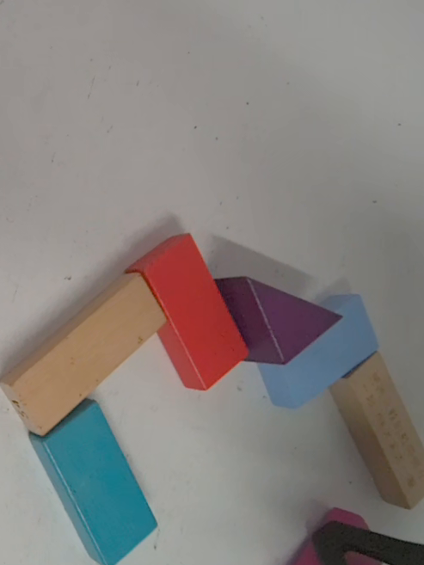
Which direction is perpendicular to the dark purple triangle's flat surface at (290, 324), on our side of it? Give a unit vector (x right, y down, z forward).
(0.68, -0.02, -0.74)
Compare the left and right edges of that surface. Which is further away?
Right.
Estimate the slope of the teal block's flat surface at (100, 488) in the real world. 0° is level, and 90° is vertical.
2 degrees.
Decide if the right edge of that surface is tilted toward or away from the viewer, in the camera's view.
Away.
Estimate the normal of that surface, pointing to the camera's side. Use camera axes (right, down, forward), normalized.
(0.67, -0.03, -0.74)
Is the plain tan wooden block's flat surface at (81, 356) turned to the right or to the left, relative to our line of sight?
Right.
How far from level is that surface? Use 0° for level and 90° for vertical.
2 degrees.
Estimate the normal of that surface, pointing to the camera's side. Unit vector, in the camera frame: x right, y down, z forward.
(0.69, -0.01, -0.73)
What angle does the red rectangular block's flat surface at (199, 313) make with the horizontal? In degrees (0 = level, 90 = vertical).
2 degrees.
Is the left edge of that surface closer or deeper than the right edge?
Closer.
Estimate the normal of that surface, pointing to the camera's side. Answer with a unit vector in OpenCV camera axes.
(0.67, -0.03, -0.75)
